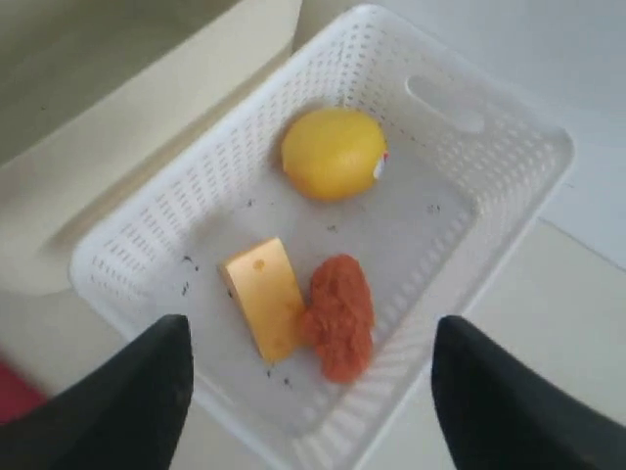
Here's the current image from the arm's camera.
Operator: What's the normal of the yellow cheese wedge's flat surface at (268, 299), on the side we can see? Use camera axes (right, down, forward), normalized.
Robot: [0.34, 0.15, -0.93]
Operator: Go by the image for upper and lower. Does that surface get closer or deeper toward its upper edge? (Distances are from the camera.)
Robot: closer
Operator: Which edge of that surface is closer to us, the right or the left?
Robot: left
